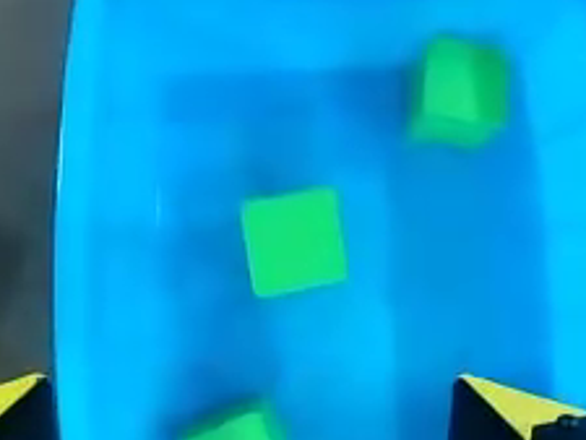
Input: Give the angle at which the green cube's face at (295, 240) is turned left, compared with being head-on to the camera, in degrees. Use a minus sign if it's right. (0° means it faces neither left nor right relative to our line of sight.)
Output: -2
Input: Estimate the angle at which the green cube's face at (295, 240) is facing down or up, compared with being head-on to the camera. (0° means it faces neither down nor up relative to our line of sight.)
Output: up by 1°
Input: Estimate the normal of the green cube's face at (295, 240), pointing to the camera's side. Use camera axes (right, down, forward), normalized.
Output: x=0.03, y=-0.05, z=-1.00
